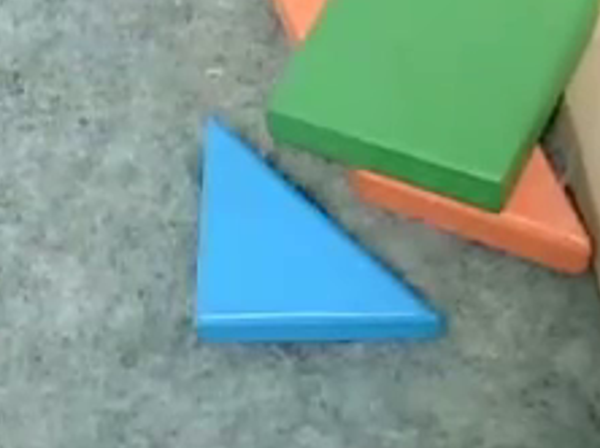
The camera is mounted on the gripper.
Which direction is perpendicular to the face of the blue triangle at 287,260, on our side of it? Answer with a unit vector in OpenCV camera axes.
x=-0.03, y=-0.58, z=-0.82

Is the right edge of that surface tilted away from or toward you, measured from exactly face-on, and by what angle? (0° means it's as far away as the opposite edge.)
2° toward.

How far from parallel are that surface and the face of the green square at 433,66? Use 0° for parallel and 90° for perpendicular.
6°.

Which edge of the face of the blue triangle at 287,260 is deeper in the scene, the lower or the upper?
Upper.

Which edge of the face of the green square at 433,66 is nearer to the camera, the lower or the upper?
Lower.

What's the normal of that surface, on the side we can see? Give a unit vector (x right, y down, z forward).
x=-0.05, y=-0.49, z=-0.87

